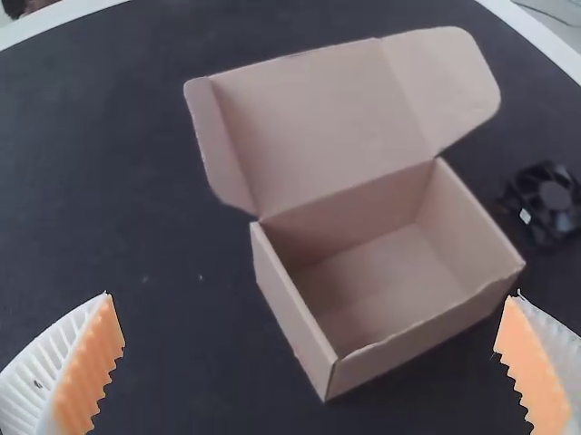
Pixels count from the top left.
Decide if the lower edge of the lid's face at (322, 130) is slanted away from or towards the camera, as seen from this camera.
towards
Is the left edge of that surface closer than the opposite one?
yes
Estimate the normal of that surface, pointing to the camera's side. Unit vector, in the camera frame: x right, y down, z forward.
(0.15, -0.19, -0.97)
